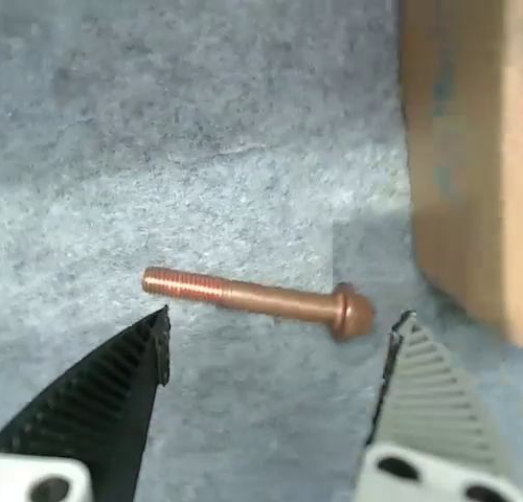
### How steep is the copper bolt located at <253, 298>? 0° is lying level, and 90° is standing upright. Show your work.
Ends: right <374, 319>; left <141, 278>
Axis, left to right (right, down, forward): [0.98, 0.17, 0.12]
Up: [0.10, 0.34, -0.93]
Result: 3°

